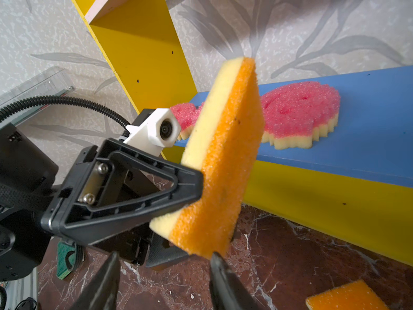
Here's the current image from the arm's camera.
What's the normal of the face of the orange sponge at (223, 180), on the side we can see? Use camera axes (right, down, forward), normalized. (0.86, 0.13, -0.50)
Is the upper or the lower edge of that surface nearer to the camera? The upper edge.
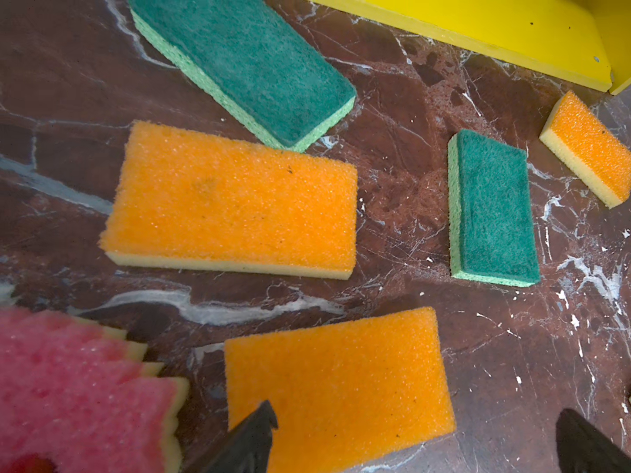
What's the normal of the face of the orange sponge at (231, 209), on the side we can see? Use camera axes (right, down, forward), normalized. (0.10, -0.35, -0.93)
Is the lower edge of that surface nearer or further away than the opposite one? Nearer.
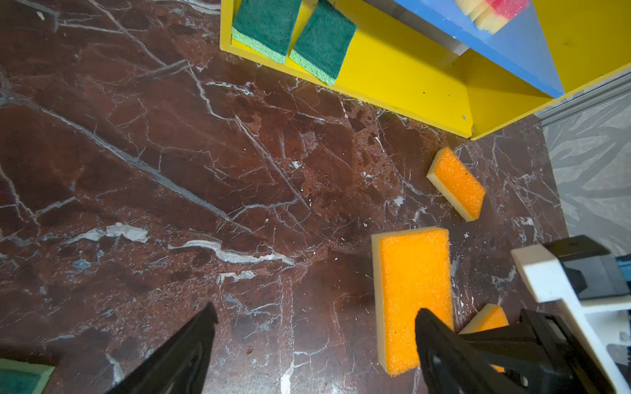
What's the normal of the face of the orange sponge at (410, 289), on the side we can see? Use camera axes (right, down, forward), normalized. (0.32, -0.02, -0.95)
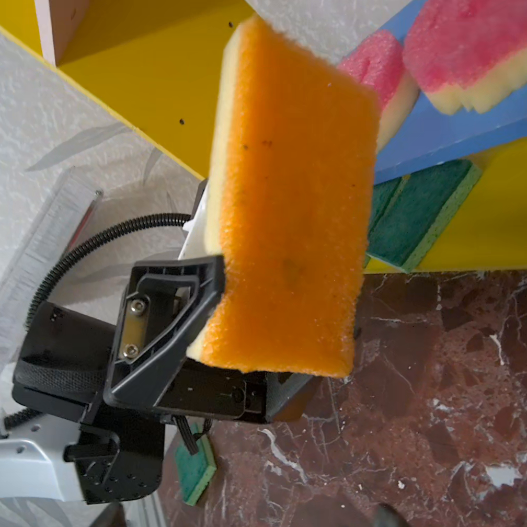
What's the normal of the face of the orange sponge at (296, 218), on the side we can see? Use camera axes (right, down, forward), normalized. (0.49, -0.11, -0.86)
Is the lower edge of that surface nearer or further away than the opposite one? Nearer.
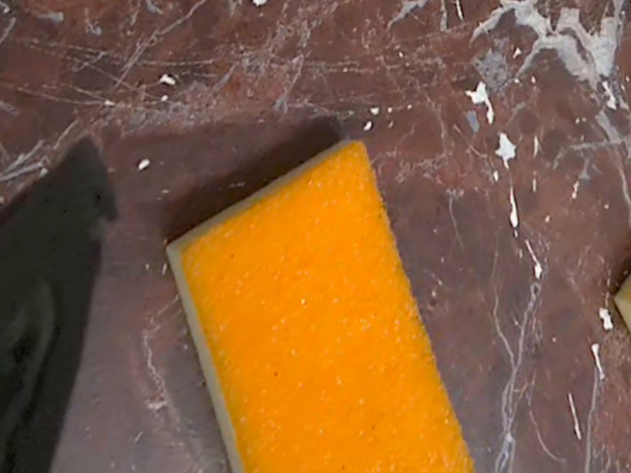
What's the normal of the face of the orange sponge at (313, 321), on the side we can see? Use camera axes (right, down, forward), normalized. (0.37, 0.08, -0.93)
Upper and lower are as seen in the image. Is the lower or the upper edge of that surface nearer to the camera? The upper edge.
